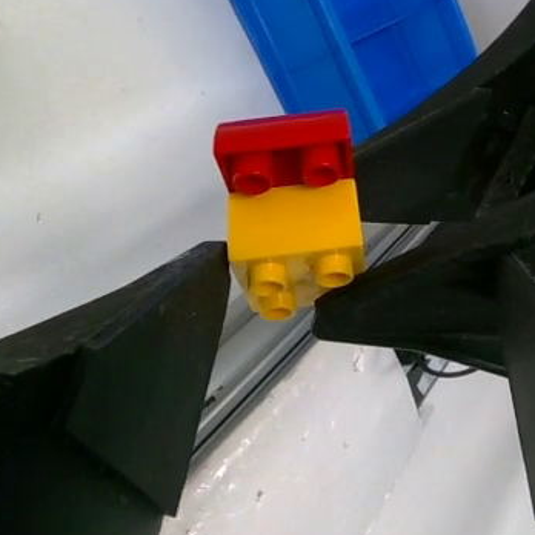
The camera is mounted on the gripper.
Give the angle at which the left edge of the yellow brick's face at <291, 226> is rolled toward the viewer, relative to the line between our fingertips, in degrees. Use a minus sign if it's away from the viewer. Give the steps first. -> Normal (right, down, forward): (-0.12, -0.28, -0.95)
Line between the fingertips: (0.98, 0.02, -0.19)
Result: 3
